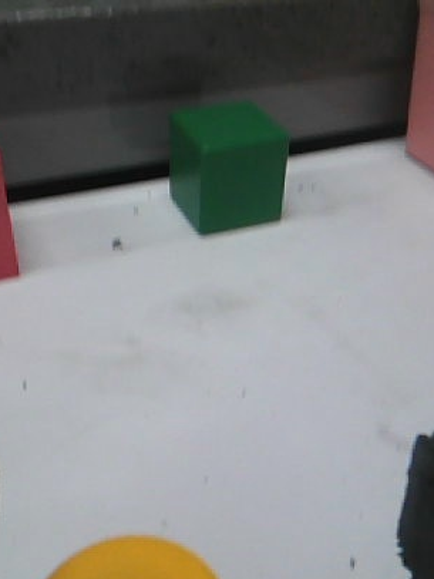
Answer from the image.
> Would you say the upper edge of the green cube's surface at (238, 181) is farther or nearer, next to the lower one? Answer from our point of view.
Nearer
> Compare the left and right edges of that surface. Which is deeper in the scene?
The right edge
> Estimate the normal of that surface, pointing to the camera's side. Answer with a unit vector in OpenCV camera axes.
[0.35, 0.57, -0.75]
